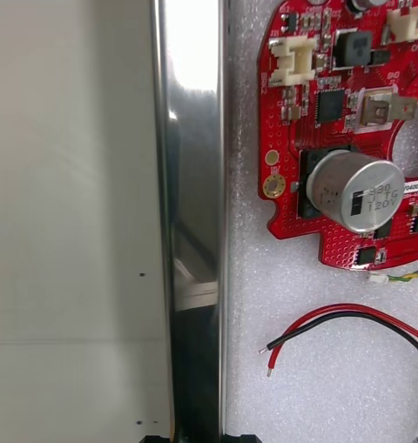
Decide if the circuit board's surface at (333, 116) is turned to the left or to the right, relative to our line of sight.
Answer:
Right.
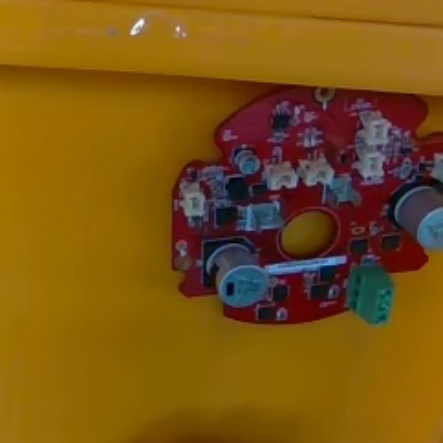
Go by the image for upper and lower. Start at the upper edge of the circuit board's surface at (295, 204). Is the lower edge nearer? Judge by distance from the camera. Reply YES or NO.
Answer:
NO
